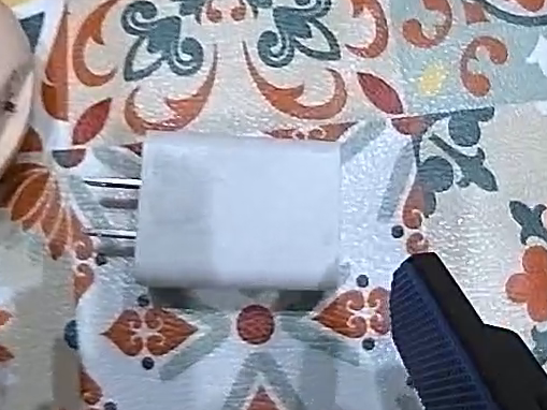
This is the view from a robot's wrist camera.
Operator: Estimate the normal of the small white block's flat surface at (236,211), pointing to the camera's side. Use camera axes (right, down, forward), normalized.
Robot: (0.07, -0.12, -0.99)
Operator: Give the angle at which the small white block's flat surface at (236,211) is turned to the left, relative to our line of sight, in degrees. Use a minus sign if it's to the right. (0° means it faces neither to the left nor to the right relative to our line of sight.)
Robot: -1
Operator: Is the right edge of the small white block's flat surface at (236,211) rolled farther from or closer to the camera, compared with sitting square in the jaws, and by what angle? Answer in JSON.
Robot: {"direction": "closer", "degrees": 3}
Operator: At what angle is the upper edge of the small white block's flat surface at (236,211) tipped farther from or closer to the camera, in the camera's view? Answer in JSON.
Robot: {"direction": "farther", "degrees": 6}
